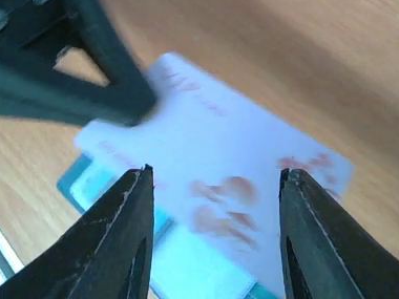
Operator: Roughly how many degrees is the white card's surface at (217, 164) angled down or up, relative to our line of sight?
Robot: 27 deg up
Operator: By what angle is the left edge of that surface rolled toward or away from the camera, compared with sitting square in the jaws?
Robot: 8 deg toward
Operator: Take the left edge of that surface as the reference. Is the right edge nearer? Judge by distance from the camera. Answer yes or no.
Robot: No
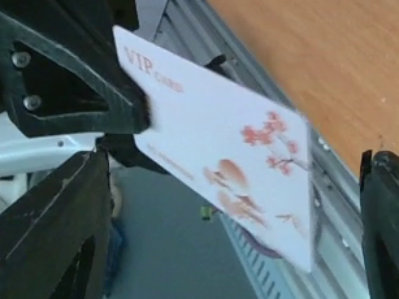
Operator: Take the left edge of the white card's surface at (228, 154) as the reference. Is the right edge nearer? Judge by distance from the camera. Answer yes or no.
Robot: Yes
